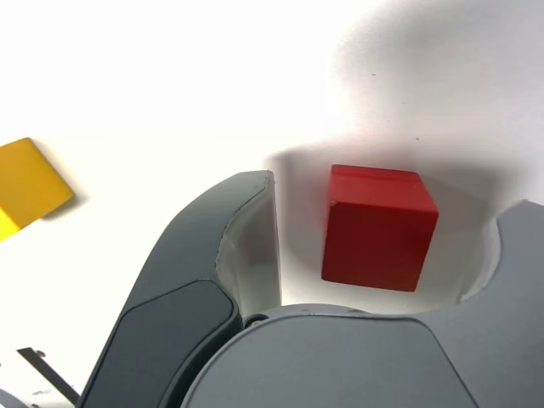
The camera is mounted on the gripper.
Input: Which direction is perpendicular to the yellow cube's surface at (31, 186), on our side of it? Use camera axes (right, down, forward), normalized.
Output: [0.86, -0.34, -0.38]
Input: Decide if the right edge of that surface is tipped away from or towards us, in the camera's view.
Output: away
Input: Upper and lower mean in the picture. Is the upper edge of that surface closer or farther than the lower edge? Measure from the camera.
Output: farther
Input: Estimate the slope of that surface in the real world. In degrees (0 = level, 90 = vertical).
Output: 89°
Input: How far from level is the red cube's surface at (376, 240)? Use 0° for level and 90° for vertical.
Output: 2°
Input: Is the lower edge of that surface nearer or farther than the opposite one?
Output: farther
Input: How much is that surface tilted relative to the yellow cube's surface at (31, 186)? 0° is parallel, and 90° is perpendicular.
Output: 87°
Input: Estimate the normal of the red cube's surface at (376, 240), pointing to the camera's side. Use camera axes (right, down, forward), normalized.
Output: [-0.17, 0.43, -0.89]
